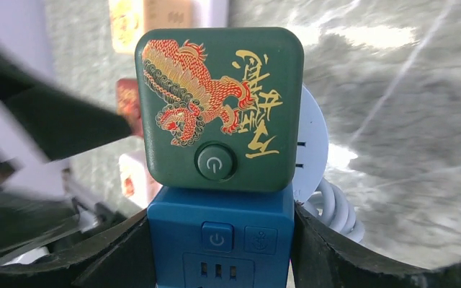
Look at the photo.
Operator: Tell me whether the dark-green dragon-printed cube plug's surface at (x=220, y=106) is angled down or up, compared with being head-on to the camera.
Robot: down
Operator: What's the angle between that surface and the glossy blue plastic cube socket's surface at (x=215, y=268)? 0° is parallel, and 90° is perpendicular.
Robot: 2 degrees
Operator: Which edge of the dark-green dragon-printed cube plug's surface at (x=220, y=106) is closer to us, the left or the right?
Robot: right
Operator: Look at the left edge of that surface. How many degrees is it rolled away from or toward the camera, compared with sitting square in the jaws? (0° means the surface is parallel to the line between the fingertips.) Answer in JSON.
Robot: {"direction": "away", "degrees": 6}
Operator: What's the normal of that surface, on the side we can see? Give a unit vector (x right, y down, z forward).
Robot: x=-0.14, y=0.28, z=-0.95
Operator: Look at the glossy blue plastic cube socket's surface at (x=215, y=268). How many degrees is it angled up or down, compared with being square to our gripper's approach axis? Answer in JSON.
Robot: {"direction": "up", "degrees": 28}
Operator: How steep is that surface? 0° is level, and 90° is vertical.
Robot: 31 degrees
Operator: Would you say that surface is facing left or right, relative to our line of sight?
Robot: left
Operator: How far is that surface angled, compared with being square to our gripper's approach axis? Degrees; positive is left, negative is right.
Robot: 10
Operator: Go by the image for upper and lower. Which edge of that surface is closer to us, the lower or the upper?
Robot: upper
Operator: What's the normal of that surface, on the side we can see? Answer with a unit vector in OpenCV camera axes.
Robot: x=-0.18, y=0.28, z=-0.94
